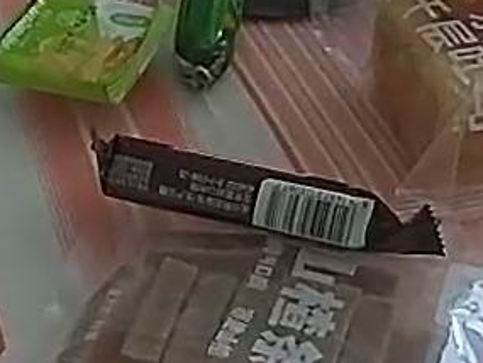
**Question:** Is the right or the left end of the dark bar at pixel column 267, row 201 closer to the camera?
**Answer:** right

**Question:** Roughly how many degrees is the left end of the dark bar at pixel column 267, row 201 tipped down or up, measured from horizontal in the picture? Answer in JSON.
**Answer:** {"direction": "up", "degrees": 13}

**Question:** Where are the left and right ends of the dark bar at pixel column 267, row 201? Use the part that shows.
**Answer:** column 90, row 160 and column 445, row 241

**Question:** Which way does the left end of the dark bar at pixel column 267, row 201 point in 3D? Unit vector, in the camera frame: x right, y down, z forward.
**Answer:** x=-0.93, y=-0.21, z=0.30

